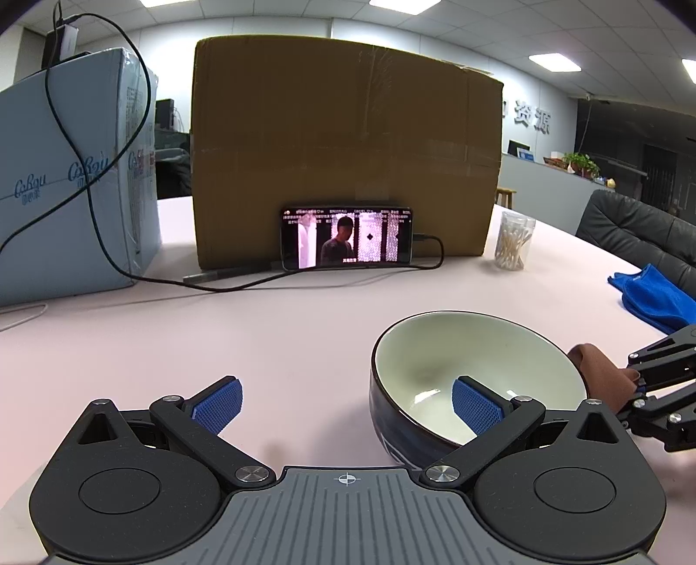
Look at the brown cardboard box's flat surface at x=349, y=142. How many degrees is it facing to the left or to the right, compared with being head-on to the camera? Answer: to the right by 17 degrees
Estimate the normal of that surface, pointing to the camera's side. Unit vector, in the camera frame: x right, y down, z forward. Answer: (0.29, 0.38, -0.88)
